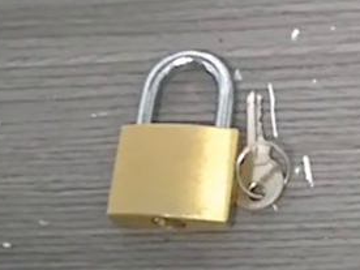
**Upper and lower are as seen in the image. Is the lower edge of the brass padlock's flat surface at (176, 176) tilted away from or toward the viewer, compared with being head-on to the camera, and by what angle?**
22° toward

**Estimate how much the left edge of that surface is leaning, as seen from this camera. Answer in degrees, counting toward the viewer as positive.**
-17

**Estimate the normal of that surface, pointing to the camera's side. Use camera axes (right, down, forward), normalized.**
x=-0.28, y=-0.40, z=-0.87

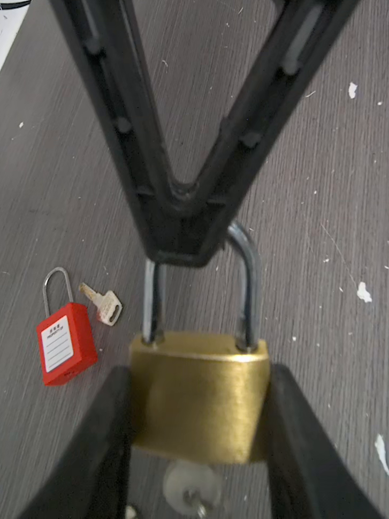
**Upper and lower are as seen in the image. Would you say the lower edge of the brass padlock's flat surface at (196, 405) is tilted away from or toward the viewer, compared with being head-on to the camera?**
away

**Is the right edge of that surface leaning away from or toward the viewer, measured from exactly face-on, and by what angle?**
6° toward

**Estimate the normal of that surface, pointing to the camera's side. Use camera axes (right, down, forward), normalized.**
x=-0.09, y=0.25, z=-0.96

